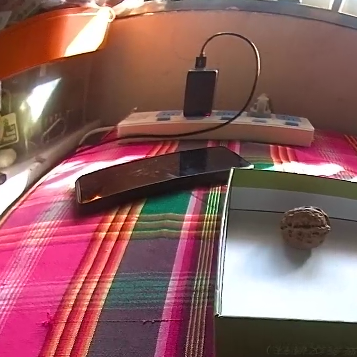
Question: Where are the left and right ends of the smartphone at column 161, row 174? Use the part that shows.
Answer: column 75, row 199 and column 249, row 160

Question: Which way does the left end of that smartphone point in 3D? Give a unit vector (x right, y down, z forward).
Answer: [-0.94, 0.15, -0.30]

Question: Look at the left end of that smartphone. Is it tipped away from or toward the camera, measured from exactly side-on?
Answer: Toward the camera

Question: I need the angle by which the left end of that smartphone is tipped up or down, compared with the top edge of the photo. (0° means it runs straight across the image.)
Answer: 13 deg down

